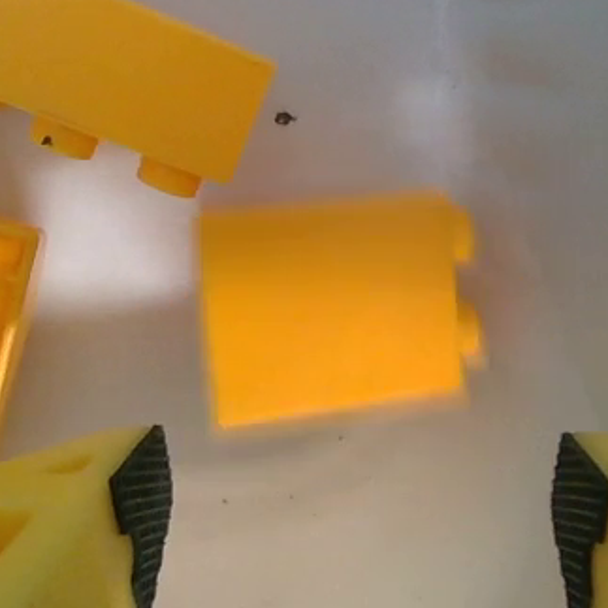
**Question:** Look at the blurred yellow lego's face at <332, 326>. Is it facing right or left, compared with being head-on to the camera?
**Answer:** Right

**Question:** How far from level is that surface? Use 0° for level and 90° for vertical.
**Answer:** 2°

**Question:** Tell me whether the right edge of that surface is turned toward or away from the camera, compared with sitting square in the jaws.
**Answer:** Away

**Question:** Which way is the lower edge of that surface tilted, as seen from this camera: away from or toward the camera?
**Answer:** Away

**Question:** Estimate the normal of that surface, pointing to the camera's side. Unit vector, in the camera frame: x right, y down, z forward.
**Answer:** [0.18, 0.32, -0.93]

